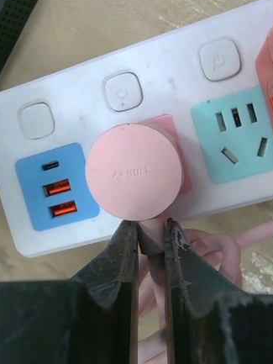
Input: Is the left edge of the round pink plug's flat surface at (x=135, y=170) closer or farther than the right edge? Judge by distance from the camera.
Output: Farther.
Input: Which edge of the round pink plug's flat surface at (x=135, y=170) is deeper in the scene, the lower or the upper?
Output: The lower edge.
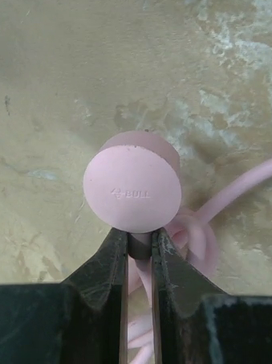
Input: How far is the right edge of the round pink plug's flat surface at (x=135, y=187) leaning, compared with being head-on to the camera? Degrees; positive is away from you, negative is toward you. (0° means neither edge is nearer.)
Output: -18
